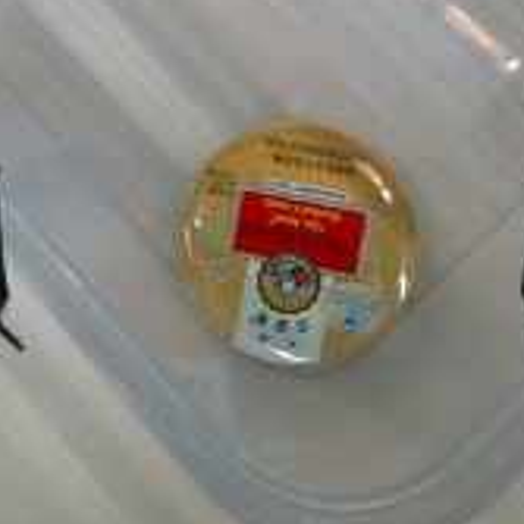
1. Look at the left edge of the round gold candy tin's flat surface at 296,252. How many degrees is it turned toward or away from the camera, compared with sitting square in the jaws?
Away from the camera by 4 degrees
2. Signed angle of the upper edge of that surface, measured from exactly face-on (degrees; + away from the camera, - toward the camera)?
-1
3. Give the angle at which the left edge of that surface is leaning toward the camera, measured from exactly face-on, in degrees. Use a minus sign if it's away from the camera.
4
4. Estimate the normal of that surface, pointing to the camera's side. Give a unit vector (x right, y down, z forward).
(0.02, 0.03, -1.00)
